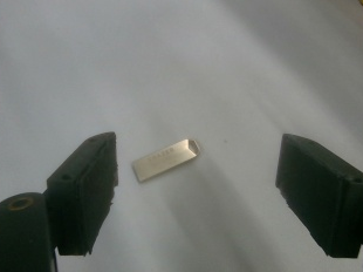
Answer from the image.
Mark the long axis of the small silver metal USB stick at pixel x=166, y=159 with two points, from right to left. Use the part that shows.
x=197, y=144 and x=135, y=173

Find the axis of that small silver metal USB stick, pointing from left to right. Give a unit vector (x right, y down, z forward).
[0.90, -0.41, 0.17]

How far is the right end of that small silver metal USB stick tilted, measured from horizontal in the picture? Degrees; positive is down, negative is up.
-25

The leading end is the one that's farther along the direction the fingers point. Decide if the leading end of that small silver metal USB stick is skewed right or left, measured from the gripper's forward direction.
right

